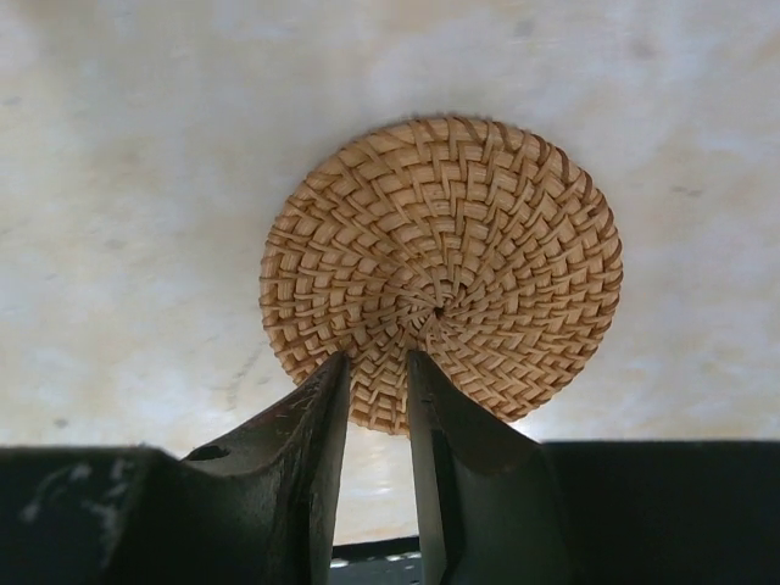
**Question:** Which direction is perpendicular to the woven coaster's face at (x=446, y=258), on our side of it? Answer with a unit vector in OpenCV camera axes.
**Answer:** (0.00, 0.43, -0.90)

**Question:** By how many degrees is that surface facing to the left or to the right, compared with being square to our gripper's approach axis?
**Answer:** 1 deg to the left

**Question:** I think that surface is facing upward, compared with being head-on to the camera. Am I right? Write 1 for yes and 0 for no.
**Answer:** 0

